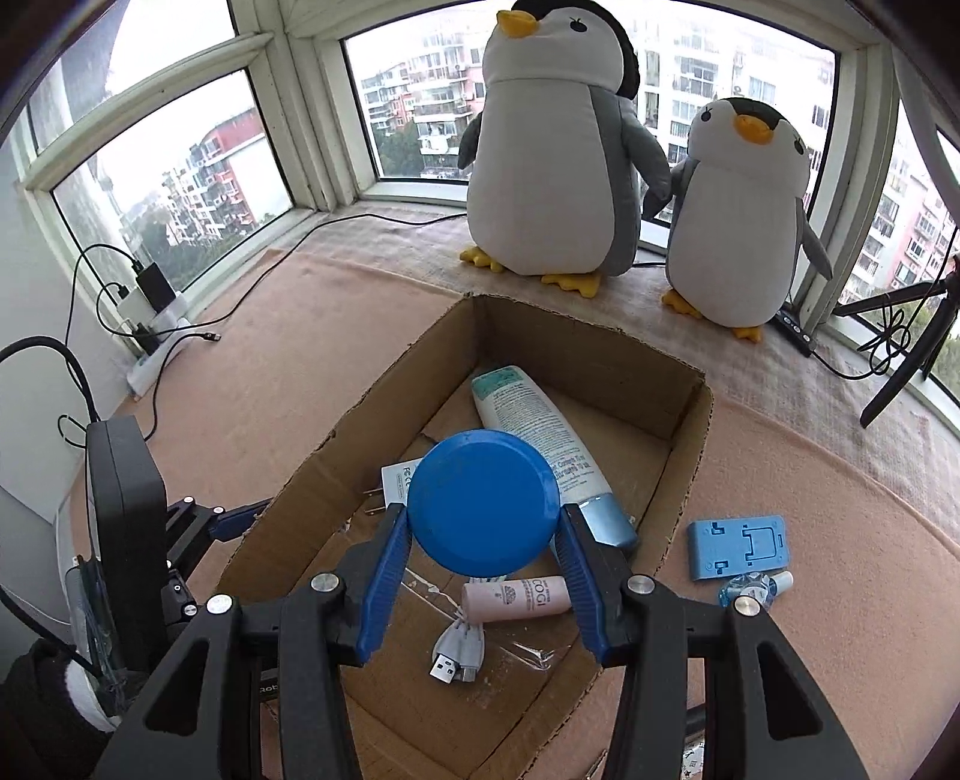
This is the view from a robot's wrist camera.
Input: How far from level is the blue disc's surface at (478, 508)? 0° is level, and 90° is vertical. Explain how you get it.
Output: Normal (right, down, forward): x=-0.04, y=-0.26, z=-0.97
Up: x=-0.13, y=-0.62, z=-0.77
Result: 24°
